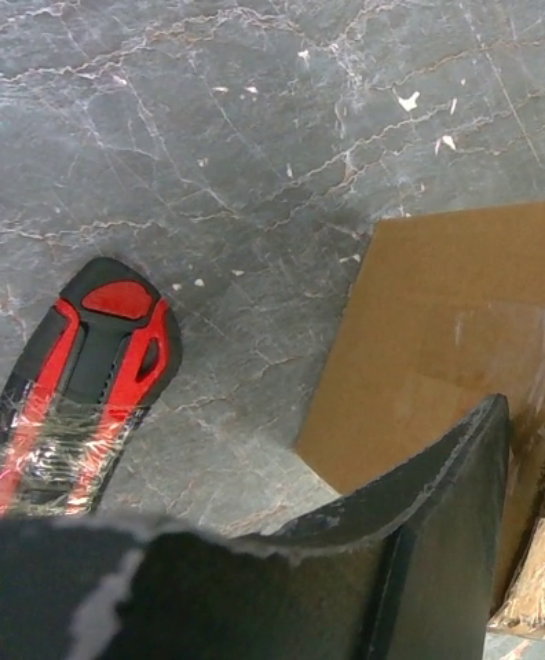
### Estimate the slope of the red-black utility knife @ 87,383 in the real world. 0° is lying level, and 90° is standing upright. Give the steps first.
Ends: lower 32,514; upper 136,265
Axis, upper to lower (right, down, forward): [-0.31, 0.95, -0.02]
Up: [0.23, 0.10, -0.97]
Result: 2°

